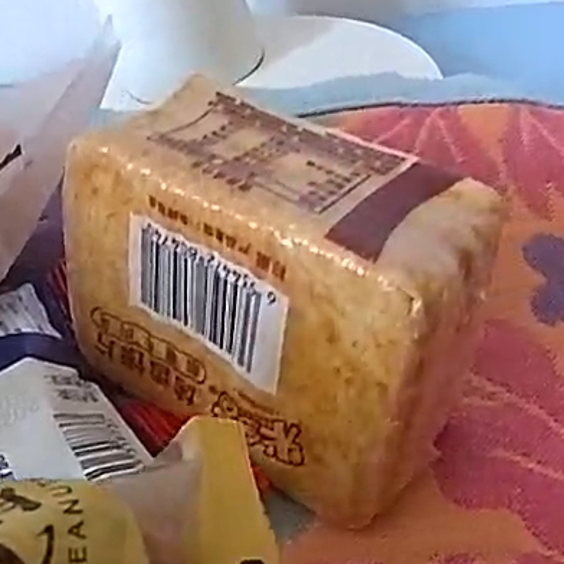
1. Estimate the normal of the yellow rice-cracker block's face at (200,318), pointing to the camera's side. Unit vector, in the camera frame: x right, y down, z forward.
[-0.55, 0.44, -0.71]
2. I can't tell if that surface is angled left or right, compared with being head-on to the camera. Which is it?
Left.
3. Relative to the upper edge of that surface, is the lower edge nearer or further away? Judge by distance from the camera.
Further away.
